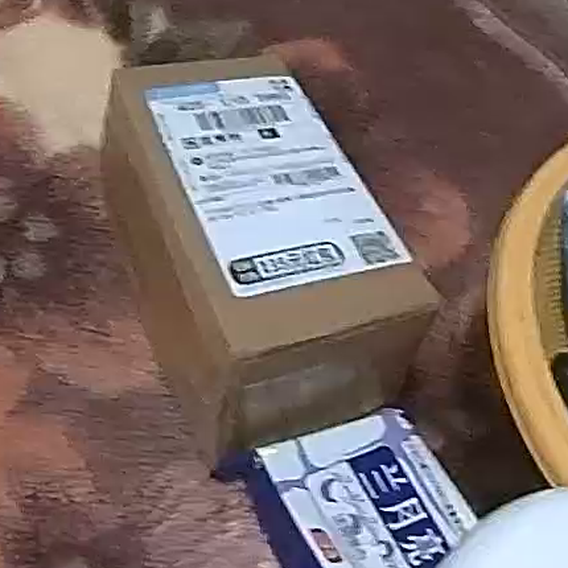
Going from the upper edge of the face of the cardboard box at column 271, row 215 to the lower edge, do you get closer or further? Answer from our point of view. Closer
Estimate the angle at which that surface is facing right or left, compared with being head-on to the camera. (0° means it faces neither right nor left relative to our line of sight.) Right by 13 degrees
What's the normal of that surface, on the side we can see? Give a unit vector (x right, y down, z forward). (0.16, -0.66, -0.73)
